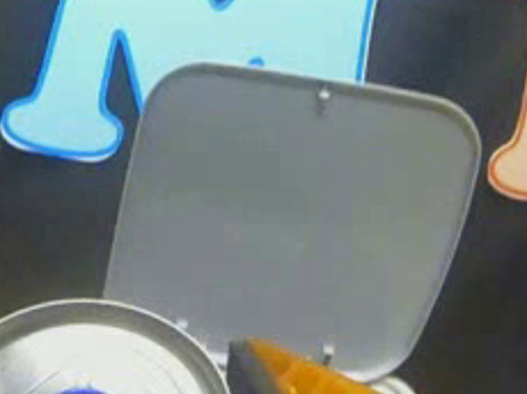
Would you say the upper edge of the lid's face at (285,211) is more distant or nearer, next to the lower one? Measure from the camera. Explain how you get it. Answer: Normal (right, down, forward): x=0.04, y=0.29, z=-0.96
Result: nearer
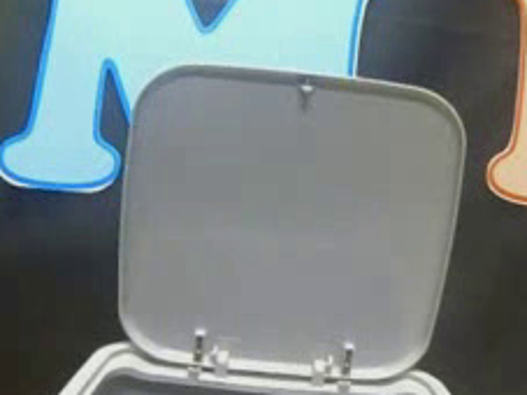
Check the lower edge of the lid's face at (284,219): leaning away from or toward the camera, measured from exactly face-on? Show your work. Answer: Normal (right, down, forward): x=0.07, y=0.20, z=-0.98
Result: away
